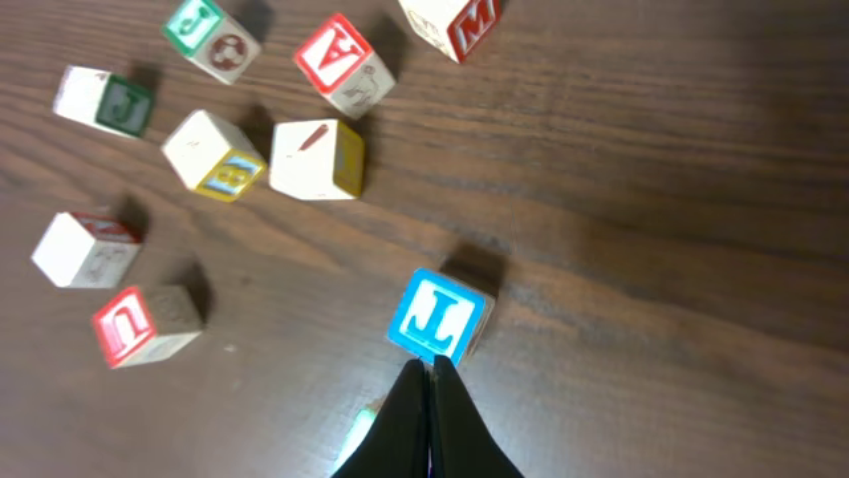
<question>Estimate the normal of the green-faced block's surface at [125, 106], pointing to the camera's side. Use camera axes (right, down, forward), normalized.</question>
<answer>[0.93, 0.26, -0.27]</answer>
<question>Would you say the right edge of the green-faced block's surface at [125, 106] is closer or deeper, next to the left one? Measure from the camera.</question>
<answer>deeper</answer>
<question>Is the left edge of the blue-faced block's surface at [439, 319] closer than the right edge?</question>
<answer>no</answer>
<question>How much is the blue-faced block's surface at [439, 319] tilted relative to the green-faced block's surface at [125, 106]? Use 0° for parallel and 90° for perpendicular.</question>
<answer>88°</answer>
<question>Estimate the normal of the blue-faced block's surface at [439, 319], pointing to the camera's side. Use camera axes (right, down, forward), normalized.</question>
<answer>[-0.28, -0.12, -0.95]</answer>
